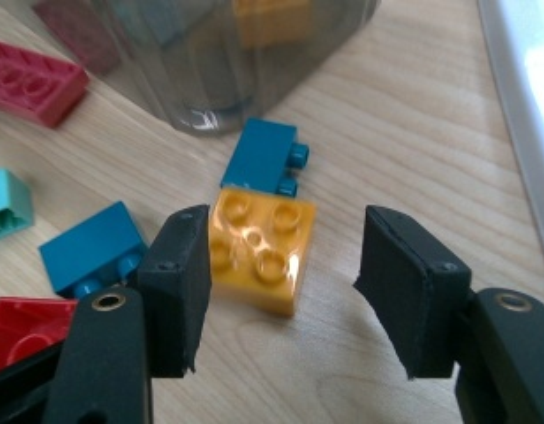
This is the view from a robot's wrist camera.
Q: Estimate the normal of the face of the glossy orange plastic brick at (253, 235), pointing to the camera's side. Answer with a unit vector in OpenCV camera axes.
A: [-0.05, -0.37, -0.93]
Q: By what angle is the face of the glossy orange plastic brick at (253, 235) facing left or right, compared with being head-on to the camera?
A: Left by 6°.
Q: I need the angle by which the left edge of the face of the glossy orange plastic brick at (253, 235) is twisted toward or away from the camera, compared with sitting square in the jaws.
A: Away by 6°.
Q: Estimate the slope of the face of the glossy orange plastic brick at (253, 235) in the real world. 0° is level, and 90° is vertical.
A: 7°.
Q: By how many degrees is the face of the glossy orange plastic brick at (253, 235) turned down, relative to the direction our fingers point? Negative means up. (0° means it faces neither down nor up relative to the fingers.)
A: -40
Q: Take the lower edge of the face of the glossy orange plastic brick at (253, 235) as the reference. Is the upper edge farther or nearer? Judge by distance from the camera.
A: Farther.
